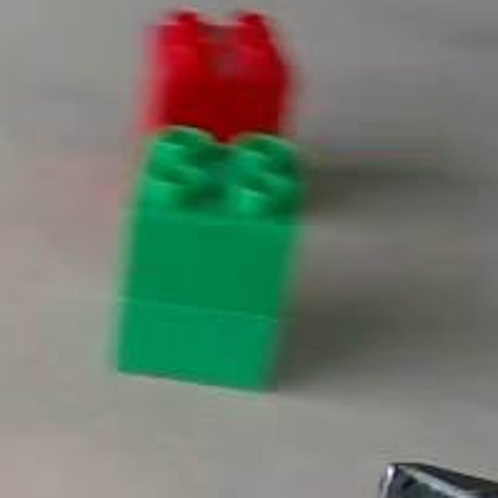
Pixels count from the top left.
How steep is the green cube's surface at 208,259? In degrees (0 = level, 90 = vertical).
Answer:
82 degrees
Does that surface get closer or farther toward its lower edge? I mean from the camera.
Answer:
farther
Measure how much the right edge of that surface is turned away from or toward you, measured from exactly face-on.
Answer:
0 degrees
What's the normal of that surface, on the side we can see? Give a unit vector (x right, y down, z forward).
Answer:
x=0.03, y=0.39, z=-0.92
